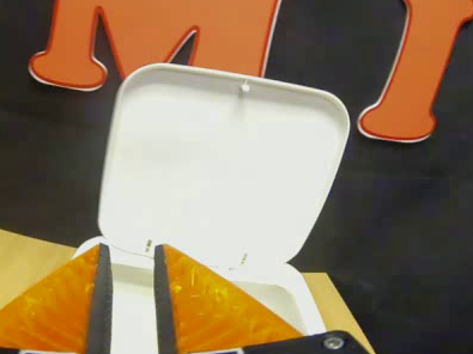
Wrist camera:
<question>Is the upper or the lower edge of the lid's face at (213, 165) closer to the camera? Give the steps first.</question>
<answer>Normal (right, down, forward): [0.11, 0.48, -0.87]
Result: the upper edge</answer>
